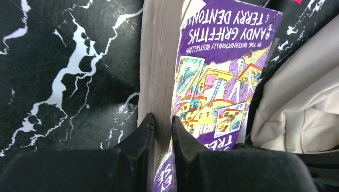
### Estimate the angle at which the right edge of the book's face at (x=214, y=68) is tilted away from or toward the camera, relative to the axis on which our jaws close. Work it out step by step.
Normal (right, down, forward): (0.48, 0.38, -0.79)
Line between the fingertips: (1.00, 0.00, 0.02)
Result: 28 degrees away from the camera

